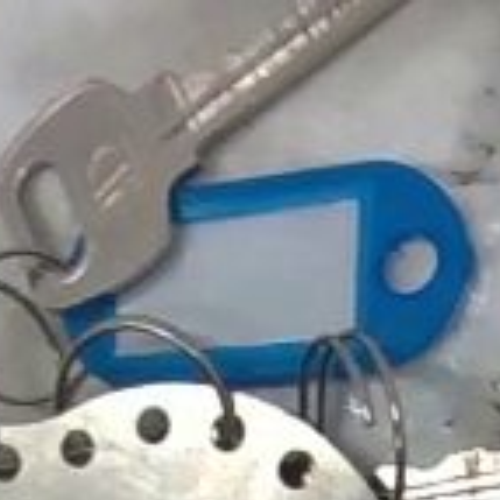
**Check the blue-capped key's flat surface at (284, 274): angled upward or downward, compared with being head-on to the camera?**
Up.

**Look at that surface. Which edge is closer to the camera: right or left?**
Right.

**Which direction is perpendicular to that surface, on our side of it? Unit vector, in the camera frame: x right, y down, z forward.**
x=-0.39, y=-0.15, z=-0.91

